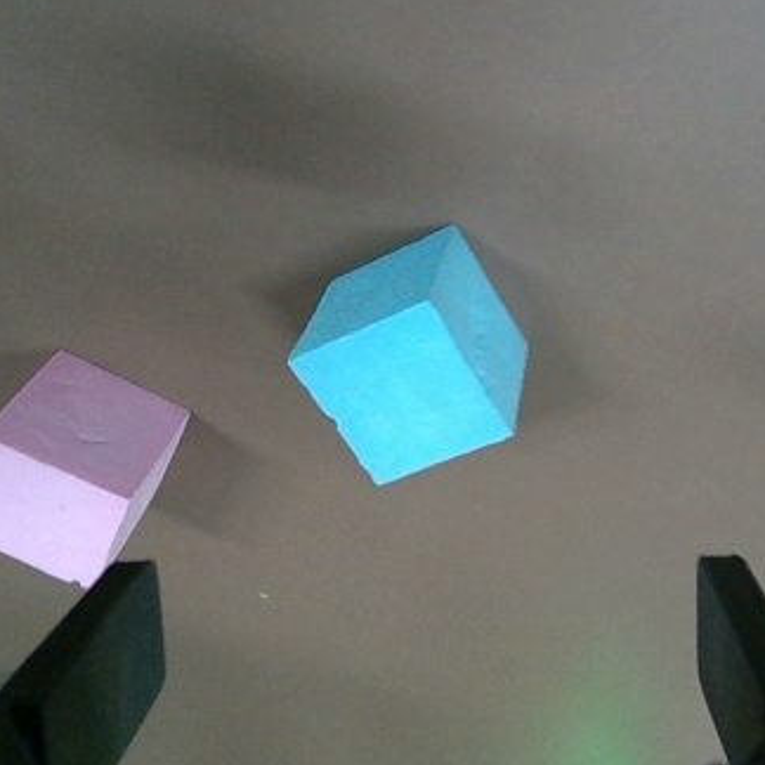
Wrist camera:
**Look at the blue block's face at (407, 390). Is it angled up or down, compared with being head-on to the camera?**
Down

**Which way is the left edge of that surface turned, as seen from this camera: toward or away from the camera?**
Away

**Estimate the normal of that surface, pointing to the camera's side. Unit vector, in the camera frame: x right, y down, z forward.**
(-0.19, 0.57, -0.80)

